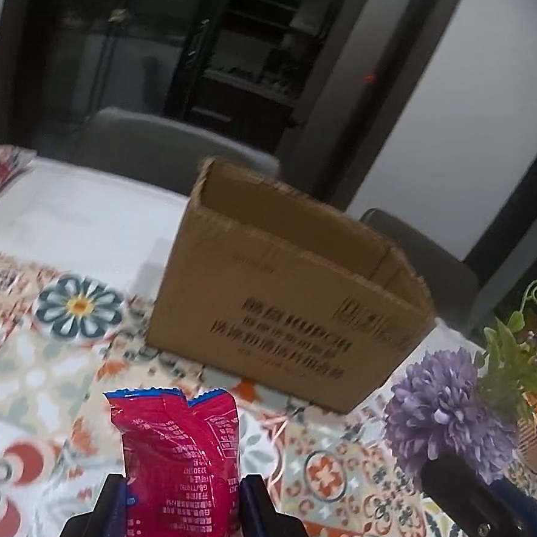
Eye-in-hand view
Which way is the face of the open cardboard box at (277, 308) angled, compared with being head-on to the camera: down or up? down
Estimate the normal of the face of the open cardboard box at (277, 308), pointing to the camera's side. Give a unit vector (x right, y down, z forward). x=-0.01, y=0.53, z=-0.85
